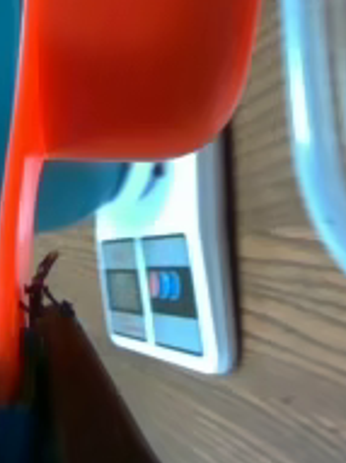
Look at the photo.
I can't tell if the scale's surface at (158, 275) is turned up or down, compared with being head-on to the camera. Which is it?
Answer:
down
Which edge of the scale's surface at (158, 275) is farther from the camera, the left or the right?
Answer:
left
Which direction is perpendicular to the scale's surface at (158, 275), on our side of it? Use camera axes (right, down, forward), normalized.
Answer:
x=-0.92, y=0.10, z=-0.39
